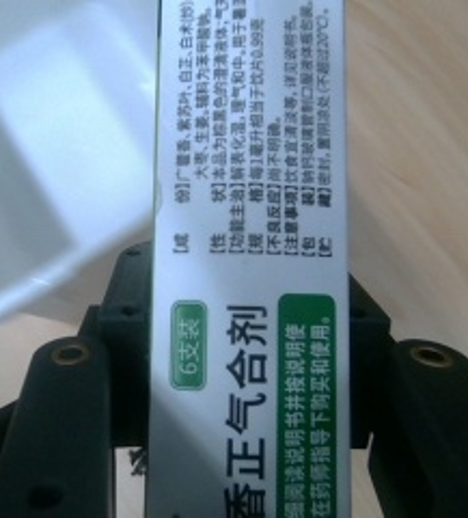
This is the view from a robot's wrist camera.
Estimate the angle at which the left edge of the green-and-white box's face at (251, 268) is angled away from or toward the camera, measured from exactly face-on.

7° toward

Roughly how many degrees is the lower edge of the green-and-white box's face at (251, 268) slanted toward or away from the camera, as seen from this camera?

6° toward

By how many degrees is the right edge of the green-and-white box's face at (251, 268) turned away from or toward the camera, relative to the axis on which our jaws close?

2° toward

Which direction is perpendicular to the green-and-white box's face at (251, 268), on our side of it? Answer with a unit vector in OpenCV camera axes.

(0.09, -0.12, -0.99)

